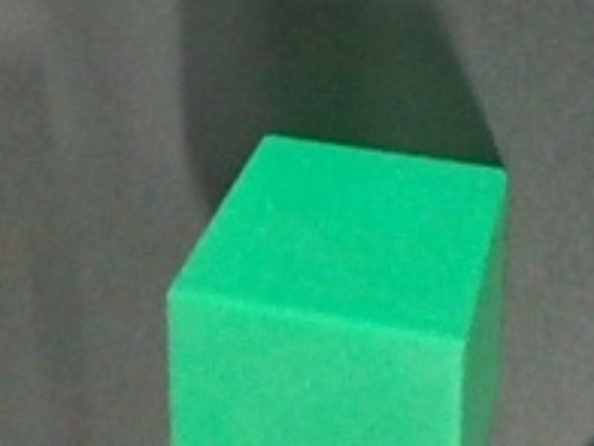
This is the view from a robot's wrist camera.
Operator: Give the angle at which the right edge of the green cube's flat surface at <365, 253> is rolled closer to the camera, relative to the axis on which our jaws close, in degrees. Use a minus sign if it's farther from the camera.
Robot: -3
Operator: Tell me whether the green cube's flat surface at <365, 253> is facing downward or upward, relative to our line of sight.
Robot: Upward.
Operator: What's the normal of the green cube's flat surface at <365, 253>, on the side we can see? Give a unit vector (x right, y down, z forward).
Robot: [0.00, -0.76, -0.65]
